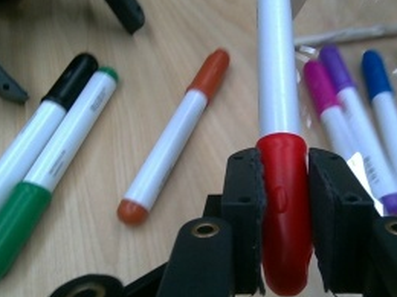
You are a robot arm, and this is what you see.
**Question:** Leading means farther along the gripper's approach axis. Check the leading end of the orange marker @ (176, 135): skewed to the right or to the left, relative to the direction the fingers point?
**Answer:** right

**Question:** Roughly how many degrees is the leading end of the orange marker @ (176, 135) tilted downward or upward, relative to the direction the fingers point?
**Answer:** 38° up

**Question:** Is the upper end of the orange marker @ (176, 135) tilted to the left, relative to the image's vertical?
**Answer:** no

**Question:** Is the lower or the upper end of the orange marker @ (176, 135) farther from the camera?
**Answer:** upper

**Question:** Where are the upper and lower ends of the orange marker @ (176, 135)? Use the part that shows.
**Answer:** (224, 50) and (126, 223)

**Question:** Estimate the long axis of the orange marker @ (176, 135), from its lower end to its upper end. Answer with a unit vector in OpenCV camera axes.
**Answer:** x=0.38, y=-0.77, z=0.50

